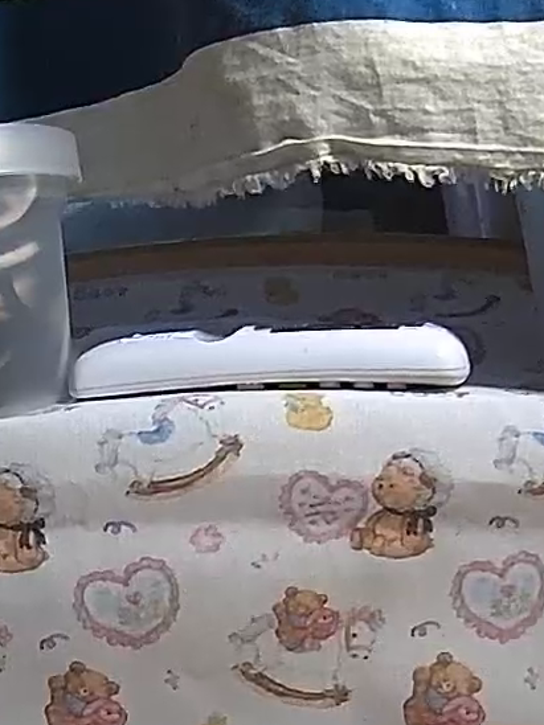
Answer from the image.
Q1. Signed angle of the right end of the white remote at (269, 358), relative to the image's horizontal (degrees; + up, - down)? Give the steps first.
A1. Ends: right (469, 363); left (68, 369)
Result: 1

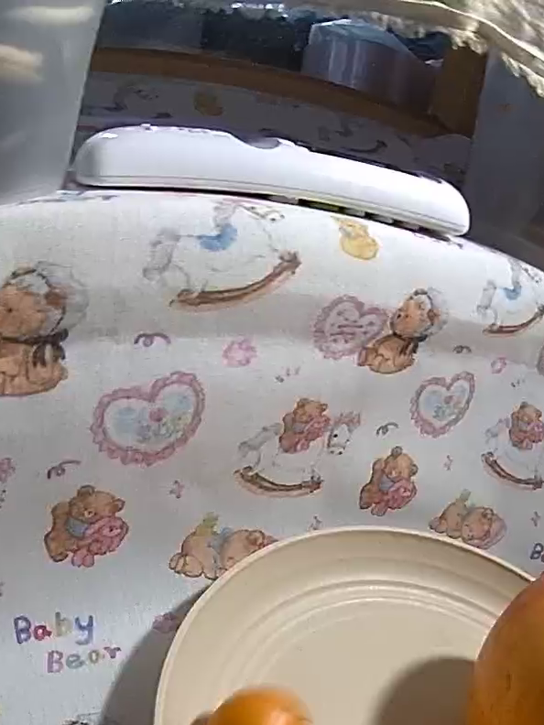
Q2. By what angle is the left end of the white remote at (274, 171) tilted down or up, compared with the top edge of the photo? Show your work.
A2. Ends: left (72, 155); right (470, 222)
Result: up by 10°

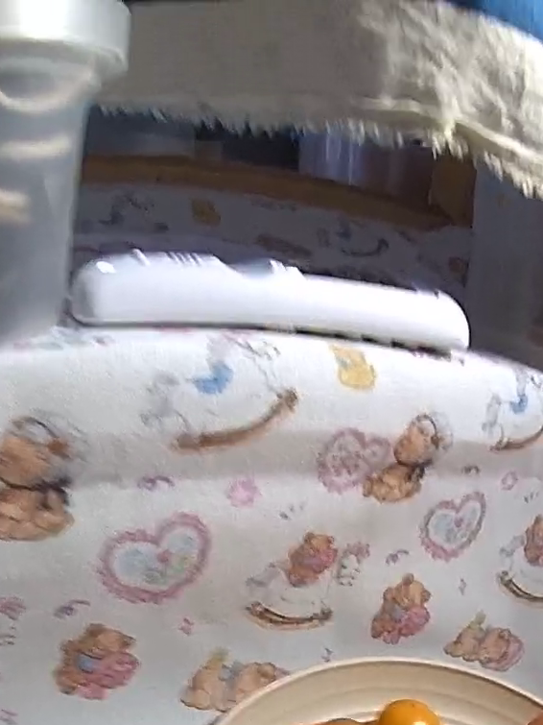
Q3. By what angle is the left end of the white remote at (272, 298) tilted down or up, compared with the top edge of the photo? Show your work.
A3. Ends: left (70, 287); right (470, 335)
Result: up by 7°

